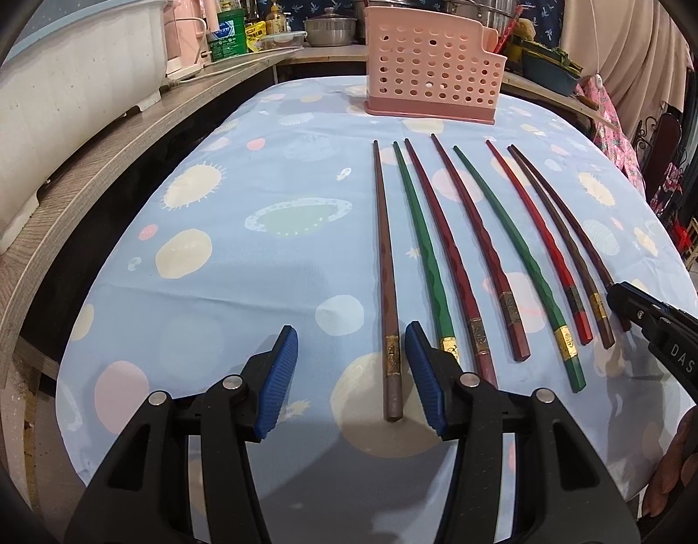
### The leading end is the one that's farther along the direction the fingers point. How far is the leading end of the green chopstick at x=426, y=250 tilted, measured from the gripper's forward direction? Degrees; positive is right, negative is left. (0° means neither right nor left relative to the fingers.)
-1

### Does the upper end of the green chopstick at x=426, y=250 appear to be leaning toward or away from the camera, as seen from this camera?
Away from the camera

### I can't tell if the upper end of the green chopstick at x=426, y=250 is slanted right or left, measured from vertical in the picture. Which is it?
Left

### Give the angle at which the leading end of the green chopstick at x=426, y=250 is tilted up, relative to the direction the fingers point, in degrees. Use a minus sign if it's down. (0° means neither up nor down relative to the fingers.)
36

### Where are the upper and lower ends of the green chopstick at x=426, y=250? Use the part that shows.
x=394, y=141 and x=449, y=360

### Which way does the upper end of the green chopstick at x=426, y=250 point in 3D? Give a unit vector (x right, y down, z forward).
[-0.01, -0.80, 0.59]

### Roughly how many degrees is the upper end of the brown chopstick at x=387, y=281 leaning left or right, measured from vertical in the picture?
Left by 4 degrees

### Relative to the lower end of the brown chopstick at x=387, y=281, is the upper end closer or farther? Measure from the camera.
Farther

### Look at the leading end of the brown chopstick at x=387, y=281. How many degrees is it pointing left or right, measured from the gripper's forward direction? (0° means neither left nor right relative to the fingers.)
Right by 2 degrees

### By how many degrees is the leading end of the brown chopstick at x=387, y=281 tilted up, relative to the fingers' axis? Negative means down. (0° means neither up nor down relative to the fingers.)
36

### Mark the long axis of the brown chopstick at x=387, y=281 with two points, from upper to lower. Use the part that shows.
x=374, y=140 and x=393, y=422

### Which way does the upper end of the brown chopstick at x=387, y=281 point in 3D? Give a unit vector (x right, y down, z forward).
[0.03, -0.80, 0.60]

